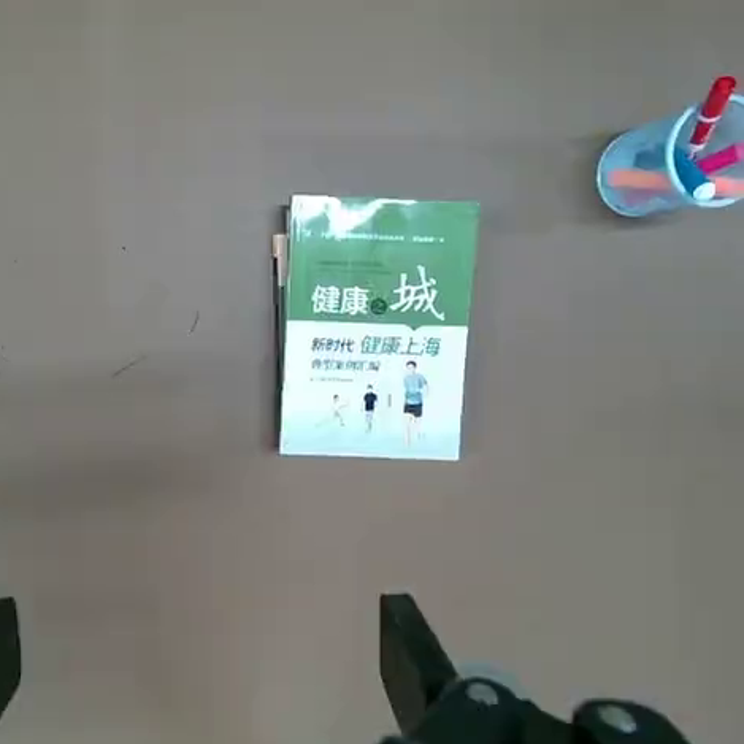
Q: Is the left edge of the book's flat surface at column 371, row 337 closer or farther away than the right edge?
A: Closer
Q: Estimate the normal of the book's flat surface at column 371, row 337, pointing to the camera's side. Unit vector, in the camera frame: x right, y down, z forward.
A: x=0.22, y=0.14, z=-0.97
